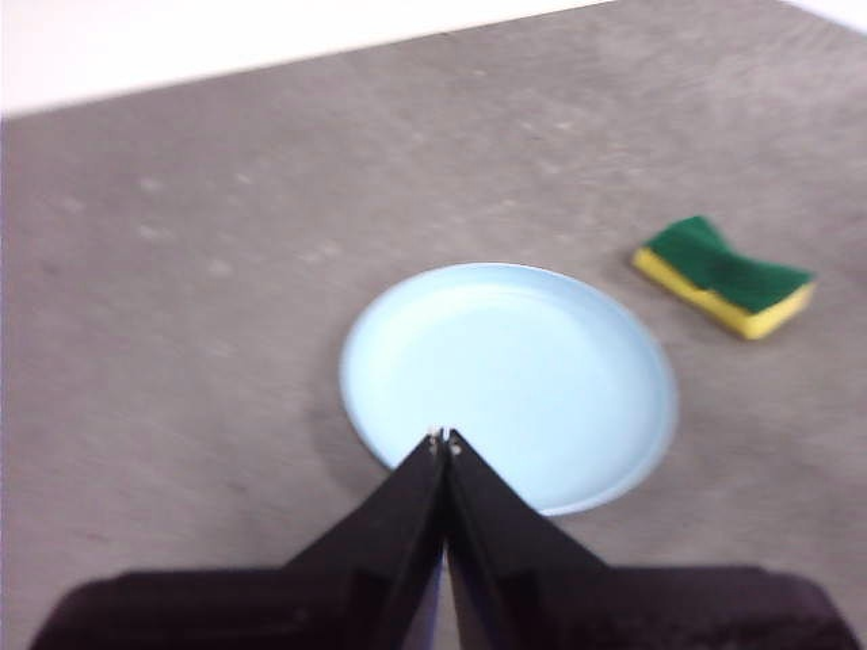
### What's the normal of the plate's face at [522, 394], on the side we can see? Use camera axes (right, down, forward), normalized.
x=0.00, y=-0.69, z=-0.72

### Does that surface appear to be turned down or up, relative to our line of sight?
up

